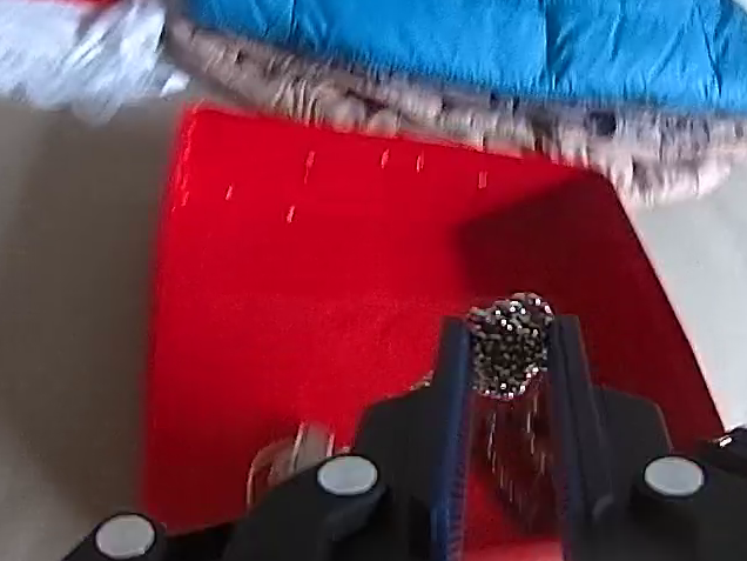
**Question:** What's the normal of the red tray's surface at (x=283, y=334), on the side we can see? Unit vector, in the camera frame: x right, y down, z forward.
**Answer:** (0.25, -0.63, -0.74)

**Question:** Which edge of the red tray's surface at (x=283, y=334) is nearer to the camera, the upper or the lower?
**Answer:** lower

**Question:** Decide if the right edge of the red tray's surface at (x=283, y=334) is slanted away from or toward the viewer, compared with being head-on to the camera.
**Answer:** away

